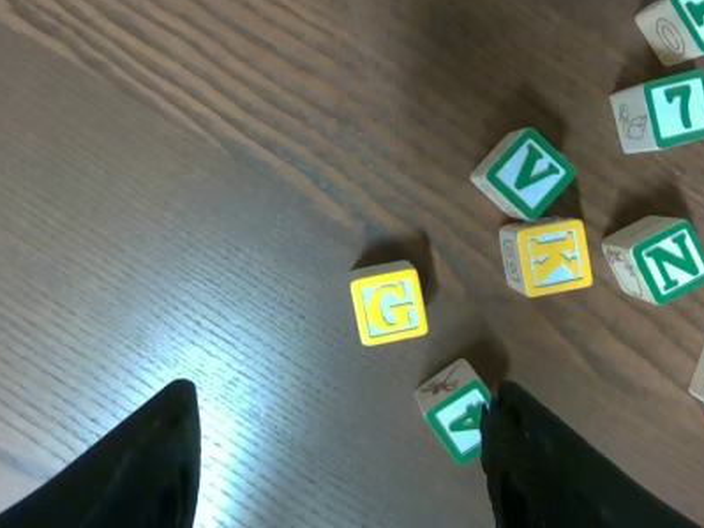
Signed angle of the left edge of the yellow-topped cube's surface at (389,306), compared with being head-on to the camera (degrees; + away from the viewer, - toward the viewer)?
-5
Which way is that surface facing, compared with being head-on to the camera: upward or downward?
downward
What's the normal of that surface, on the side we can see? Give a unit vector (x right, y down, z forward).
(0.02, 0.13, -0.99)
